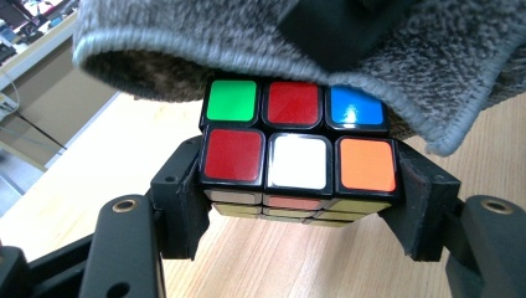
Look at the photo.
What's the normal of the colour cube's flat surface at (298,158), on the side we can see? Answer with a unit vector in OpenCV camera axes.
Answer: (-0.03, -0.32, -0.95)
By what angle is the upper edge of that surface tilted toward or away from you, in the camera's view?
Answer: 17 deg away from me
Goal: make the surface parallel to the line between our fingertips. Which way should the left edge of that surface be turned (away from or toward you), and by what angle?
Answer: Turn it 2 deg toward me
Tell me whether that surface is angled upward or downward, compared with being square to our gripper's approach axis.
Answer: Upward
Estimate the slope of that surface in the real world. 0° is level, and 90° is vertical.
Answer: 32 deg
